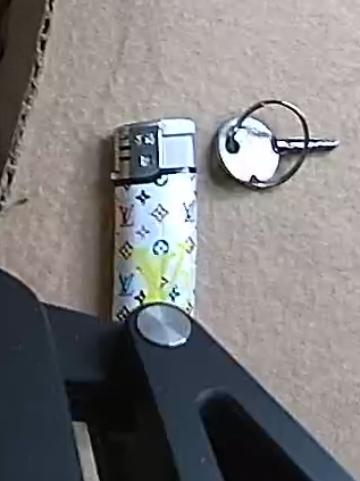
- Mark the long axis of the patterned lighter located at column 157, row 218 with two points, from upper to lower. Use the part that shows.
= column 153, row 120 and column 155, row 316
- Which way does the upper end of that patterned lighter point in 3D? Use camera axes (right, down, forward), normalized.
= [-0.05, -1.00, -0.01]
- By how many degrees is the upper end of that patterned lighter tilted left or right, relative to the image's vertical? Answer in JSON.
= {"direction": "left", "degrees": 1}
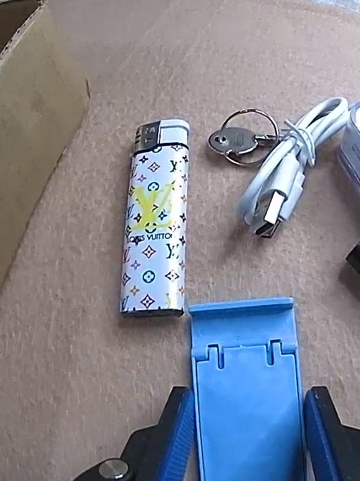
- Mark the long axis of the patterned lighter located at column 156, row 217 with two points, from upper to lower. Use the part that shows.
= column 164, row 118 and column 152, row 317
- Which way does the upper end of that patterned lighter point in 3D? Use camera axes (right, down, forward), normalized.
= [0.02, -0.92, 0.38]
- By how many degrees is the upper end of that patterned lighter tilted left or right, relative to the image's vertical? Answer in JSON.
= {"direction": "right", "degrees": 3}
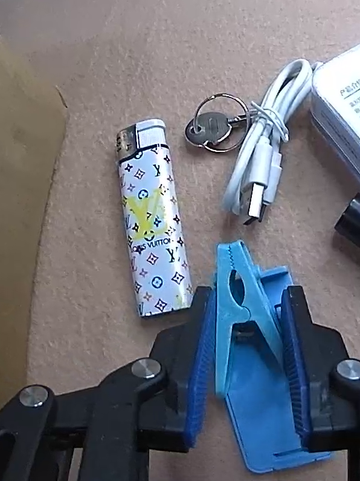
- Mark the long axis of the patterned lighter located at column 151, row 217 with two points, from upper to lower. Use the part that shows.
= column 139, row 120 and column 167, row 313
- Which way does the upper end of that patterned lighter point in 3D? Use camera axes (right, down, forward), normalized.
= [-0.17, -0.96, 0.23]
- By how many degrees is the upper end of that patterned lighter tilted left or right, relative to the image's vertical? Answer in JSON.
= {"direction": "left", "degrees": 8}
